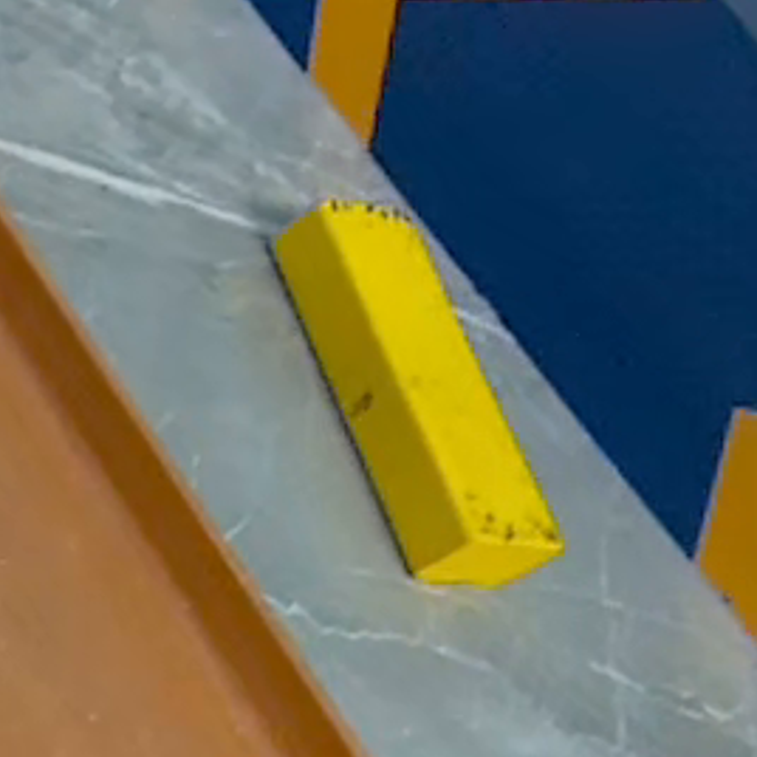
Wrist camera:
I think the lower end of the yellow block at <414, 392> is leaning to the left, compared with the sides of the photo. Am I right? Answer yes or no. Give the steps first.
Ends: lower <491, 588>; upper <337, 199>
Result: No.
